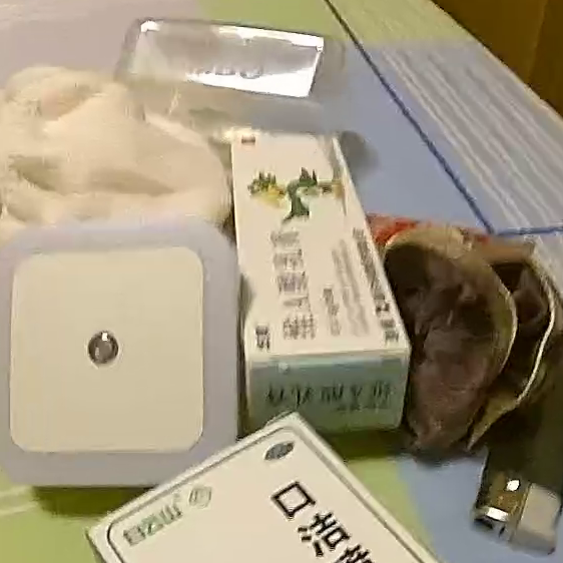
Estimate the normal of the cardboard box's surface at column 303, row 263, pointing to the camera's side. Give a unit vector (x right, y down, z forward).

x=0.00, y=-0.82, z=-0.57

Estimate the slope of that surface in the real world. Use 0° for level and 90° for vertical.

7 degrees

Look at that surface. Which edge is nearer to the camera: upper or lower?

lower

